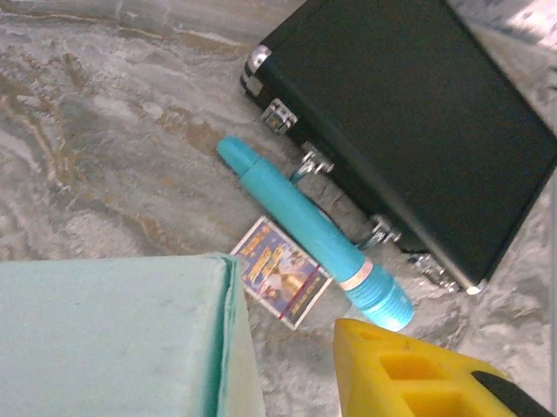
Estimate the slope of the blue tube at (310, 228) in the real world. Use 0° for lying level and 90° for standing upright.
5 degrees
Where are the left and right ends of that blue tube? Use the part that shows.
(221, 139) and (406, 324)
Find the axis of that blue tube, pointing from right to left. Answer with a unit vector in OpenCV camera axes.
x=-0.71, y=-0.70, z=-0.06
